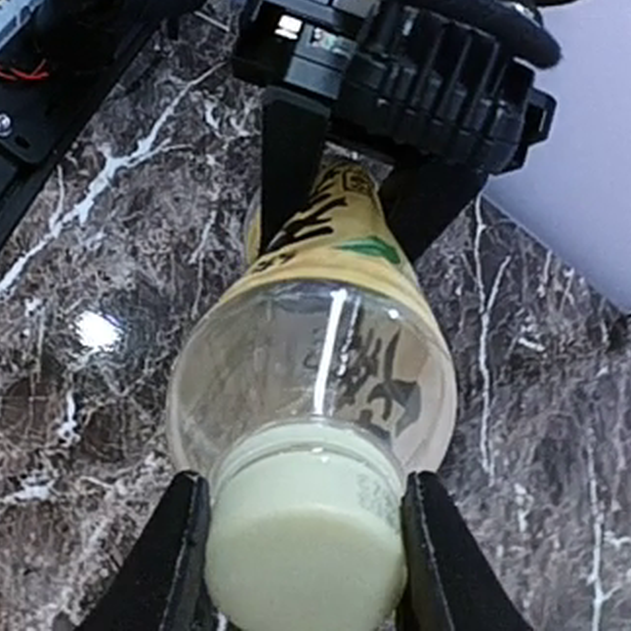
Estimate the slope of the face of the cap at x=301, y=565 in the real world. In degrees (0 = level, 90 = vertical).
48°.
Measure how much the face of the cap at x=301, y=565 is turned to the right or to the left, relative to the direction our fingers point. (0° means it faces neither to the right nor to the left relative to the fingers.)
4° to the left.
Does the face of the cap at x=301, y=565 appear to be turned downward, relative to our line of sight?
Yes.
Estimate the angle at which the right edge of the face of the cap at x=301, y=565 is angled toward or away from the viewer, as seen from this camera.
5° toward the viewer.
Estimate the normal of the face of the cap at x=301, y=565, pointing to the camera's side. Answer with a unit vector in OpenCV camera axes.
(-0.05, 0.19, -0.98)
